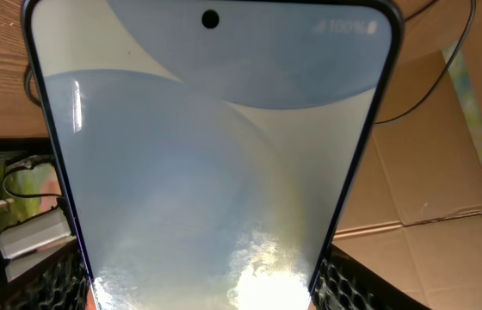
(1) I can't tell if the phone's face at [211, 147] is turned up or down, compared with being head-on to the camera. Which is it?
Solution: Down
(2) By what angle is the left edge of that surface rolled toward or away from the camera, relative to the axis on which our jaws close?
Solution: 2° away from the camera
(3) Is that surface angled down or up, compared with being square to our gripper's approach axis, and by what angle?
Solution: 0°
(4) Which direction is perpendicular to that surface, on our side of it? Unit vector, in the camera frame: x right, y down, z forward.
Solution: (0.07, 0.44, -0.89)
